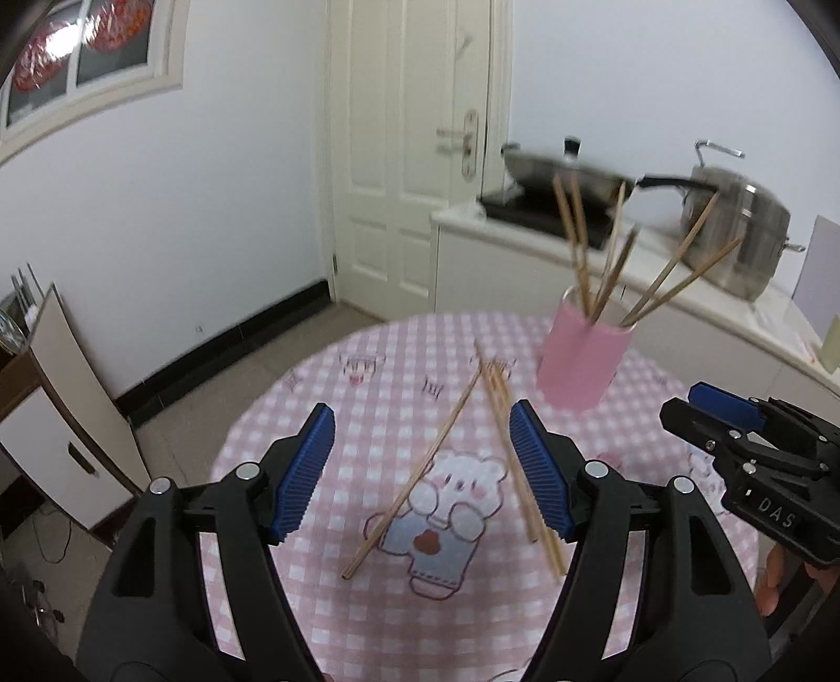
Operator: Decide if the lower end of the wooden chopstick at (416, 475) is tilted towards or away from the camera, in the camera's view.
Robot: towards
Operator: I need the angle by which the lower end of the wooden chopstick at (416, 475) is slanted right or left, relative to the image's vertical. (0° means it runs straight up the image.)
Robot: 33 degrees left
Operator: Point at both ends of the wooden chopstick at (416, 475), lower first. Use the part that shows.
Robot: (344, 578) and (482, 366)
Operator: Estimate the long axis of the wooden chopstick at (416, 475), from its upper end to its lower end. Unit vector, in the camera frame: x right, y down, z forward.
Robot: (-0.47, 0.53, -0.71)
